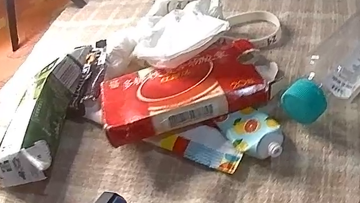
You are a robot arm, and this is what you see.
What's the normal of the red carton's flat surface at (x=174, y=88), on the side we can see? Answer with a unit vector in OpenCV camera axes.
[-0.20, -0.79, -0.58]
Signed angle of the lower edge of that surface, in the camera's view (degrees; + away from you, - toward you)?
-56
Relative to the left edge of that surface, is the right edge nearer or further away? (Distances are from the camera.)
nearer
